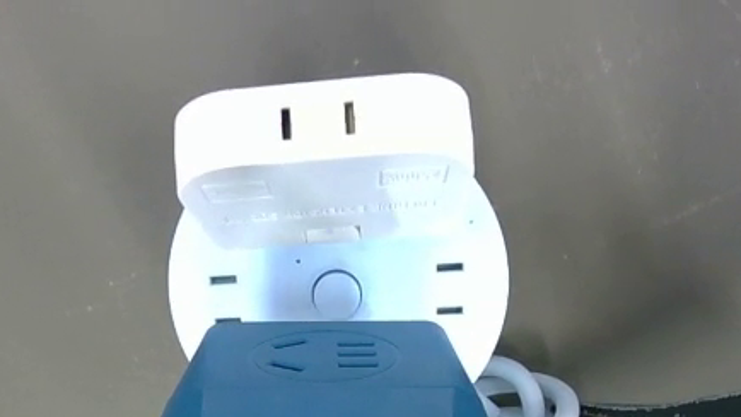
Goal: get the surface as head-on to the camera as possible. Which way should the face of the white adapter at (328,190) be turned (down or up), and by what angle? Turn it 68° up.
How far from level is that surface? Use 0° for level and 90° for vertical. 62°.
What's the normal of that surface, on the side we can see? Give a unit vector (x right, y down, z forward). x=0.05, y=0.94, z=-0.35
